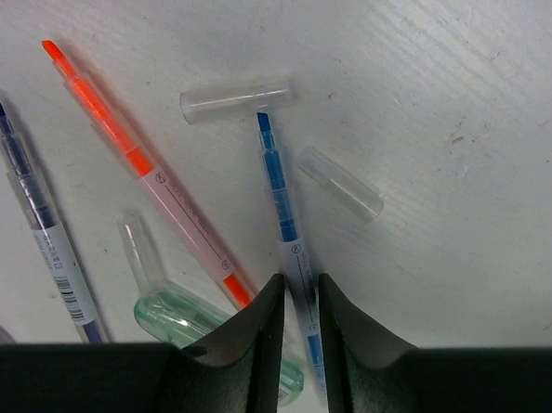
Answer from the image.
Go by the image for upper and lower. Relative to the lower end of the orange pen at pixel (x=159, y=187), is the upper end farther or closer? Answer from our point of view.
closer
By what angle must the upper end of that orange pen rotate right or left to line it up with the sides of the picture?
turn it 38 degrees right
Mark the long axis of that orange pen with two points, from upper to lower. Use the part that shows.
(x=45, y=39) and (x=248, y=303)
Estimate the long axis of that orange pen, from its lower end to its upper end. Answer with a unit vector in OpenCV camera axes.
[-0.48, -0.79, -0.37]
